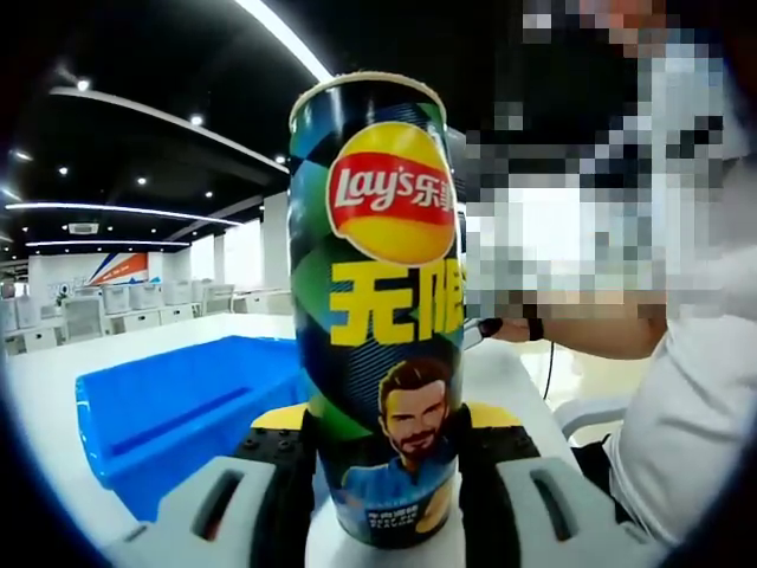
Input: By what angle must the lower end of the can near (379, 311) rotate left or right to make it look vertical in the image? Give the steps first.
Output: Ends: lower (399, 547); upper (364, 72)
Result: Turn it 4 degrees left
